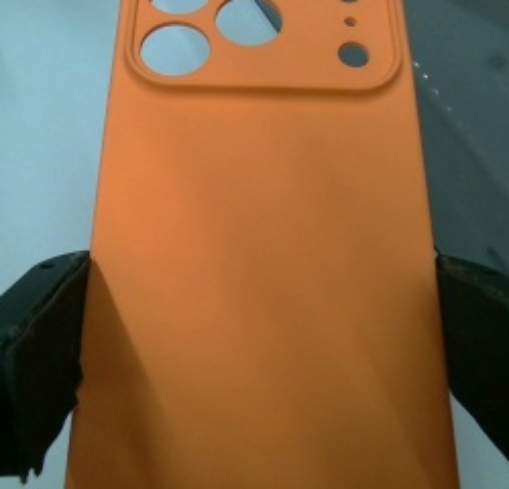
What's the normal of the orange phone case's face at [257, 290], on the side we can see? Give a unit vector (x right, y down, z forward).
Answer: x=0.06, y=-0.26, z=-0.96
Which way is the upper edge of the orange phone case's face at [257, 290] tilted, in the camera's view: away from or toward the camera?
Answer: Away.
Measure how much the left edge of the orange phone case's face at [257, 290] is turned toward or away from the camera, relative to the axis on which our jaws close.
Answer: 2 degrees away.
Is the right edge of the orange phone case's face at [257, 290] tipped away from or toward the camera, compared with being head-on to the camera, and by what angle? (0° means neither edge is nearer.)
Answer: 4 degrees away.
